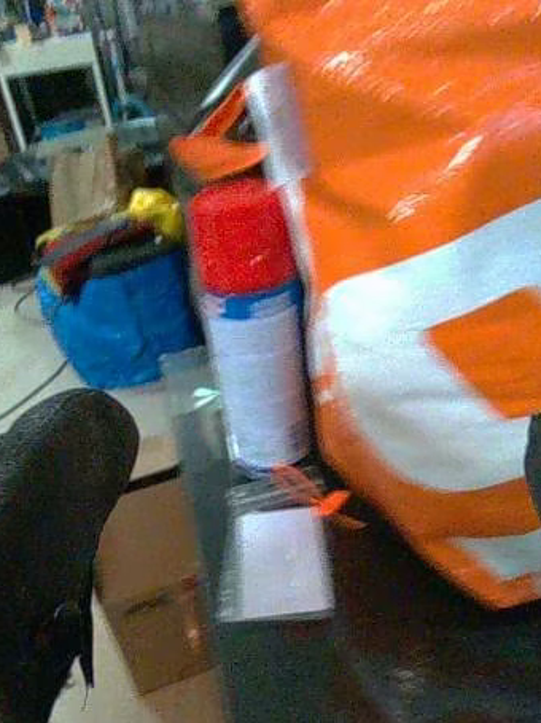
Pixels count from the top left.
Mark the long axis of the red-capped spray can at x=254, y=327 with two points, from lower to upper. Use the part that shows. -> x=273, y=469 and x=234, y=180
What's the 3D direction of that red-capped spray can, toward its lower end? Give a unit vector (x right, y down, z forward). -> [0.10, 0.80, 0.60]
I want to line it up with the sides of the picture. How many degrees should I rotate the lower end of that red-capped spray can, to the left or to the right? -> turn it left by 8°
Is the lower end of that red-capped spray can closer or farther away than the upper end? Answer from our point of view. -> farther away
